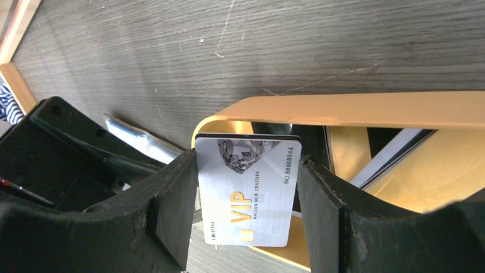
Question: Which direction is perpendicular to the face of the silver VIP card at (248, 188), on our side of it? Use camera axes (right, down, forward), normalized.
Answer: (-0.07, 0.54, -0.84)

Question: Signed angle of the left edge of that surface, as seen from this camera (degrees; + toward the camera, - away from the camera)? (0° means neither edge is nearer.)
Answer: -4

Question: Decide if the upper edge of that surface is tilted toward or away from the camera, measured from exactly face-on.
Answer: toward

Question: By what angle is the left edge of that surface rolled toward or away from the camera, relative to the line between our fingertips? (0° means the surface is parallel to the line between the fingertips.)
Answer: away by 2 degrees

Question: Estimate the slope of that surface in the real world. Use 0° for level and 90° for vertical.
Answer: 33 degrees

